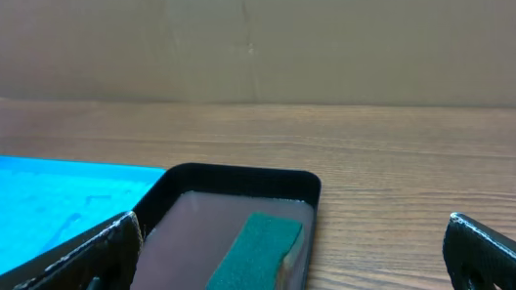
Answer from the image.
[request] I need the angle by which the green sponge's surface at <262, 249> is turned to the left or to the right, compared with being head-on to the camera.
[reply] 7 deg to the left
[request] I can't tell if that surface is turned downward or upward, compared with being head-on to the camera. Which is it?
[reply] upward
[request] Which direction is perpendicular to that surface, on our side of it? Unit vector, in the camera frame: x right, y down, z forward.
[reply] (-0.08, -0.86, -0.50)
